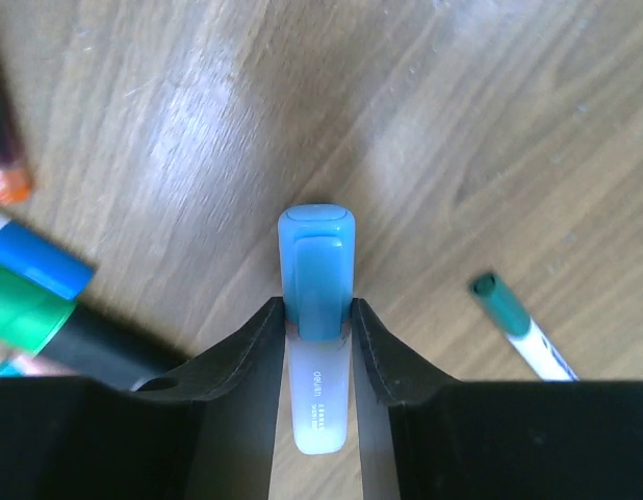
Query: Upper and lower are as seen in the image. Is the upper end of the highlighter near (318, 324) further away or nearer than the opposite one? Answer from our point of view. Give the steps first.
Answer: Ends: upper (316, 204); lower (320, 454)
Axis, lower to upper (right, down, forward): x=-0.01, y=-0.85, z=-0.53
Result: nearer
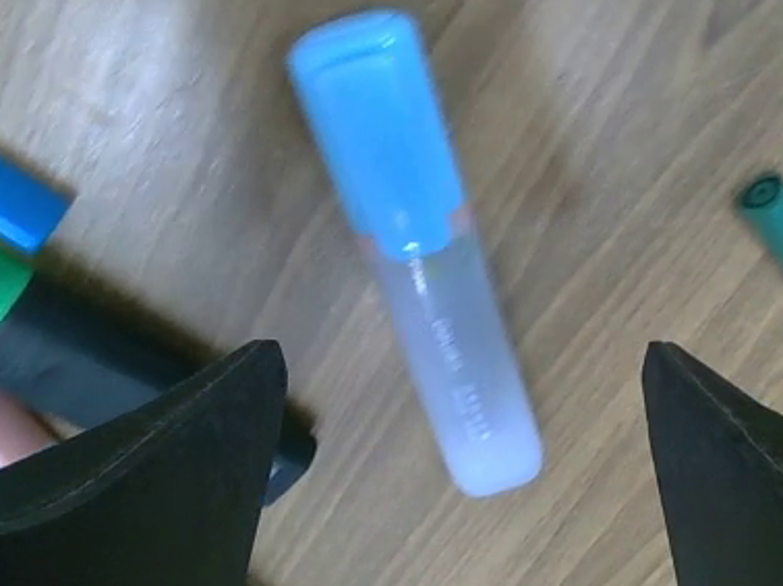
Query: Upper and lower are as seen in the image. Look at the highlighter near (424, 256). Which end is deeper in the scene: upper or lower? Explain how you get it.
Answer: Ends: upper (339, 19); lower (508, 489)
Axis, lower to upper (right, down, forward): x=-0.31, y=-0.77, z=-0.55
Result: lower
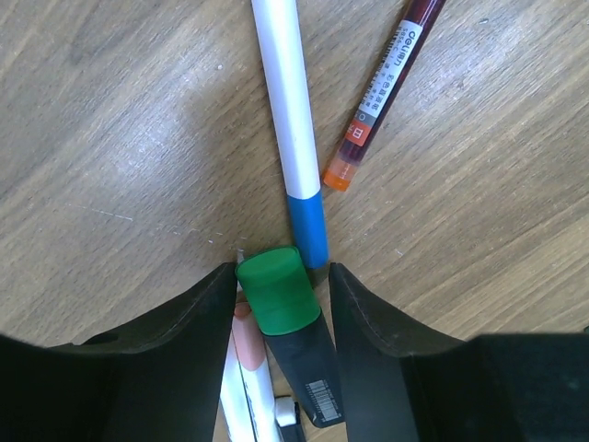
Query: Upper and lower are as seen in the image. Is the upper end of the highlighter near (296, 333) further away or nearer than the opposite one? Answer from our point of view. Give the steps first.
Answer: Ends: upper (263, 251); lower (333, 425)
Axis, lower to upper (right, down, forward): x=-0.32, y=-0.89, z=-0.31
Result: nearer
